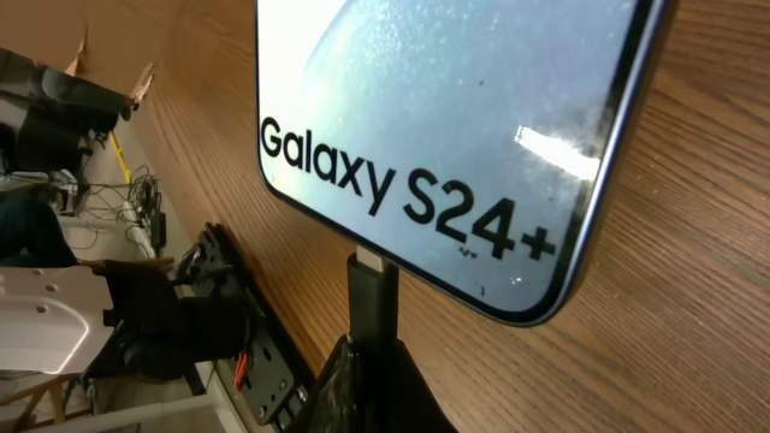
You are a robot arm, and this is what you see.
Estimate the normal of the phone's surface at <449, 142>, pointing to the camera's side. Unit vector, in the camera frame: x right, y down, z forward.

(-0.65, 0.18, -0.74)

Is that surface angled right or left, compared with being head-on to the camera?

left

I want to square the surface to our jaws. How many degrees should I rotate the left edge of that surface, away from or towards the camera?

turn it towards the camera by 40°

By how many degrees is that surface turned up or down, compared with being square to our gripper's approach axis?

up by 11°

